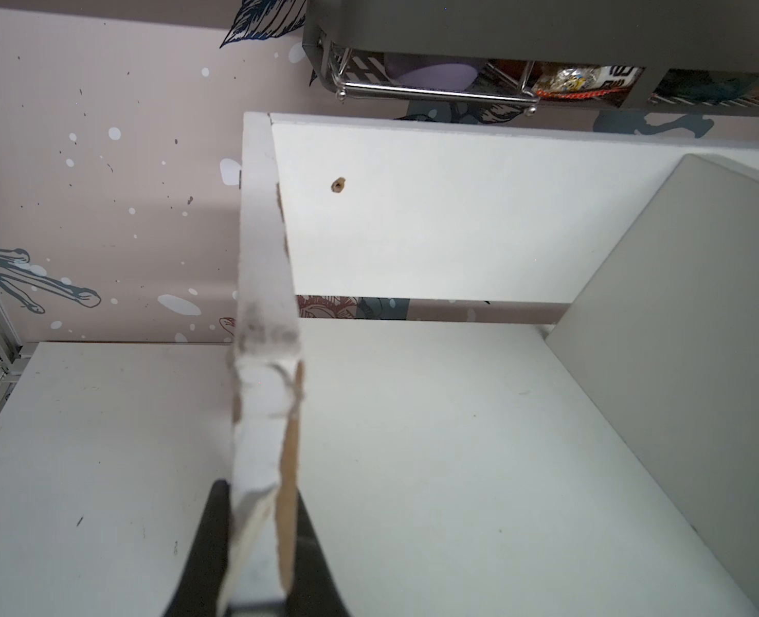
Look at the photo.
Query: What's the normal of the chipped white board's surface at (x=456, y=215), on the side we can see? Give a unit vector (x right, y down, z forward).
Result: (0.28, 0.67, -0.69)
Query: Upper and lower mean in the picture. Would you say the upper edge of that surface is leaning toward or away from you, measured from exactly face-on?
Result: Toward
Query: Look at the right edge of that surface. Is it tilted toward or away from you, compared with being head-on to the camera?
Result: Away
